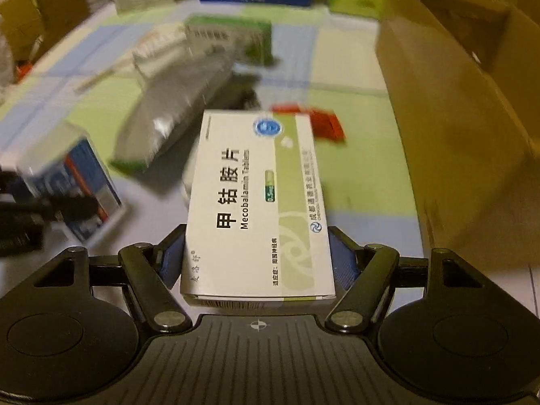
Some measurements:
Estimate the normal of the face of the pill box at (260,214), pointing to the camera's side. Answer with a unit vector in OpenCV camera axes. (0.03, -0.40, -0.92)
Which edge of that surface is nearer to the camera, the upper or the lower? Lower.
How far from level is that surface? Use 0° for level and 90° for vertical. 10 degrees.
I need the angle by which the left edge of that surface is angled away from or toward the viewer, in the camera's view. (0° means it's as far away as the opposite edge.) 0 degrees.
